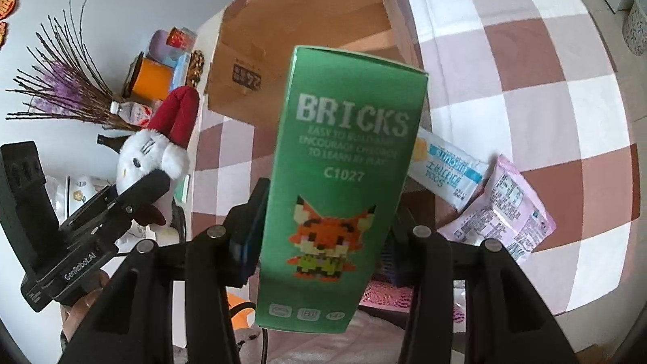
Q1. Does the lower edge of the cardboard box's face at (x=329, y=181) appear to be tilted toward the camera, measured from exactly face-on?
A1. no

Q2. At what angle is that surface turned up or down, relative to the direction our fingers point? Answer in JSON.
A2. {"direction": "up", "degrees": 6}

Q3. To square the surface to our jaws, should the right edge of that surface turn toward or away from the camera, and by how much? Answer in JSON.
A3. {"turn": "toward", "degrees": 3}

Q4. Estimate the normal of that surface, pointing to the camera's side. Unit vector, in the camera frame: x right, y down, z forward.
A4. x=0.07, y=0.41, z=-0.91

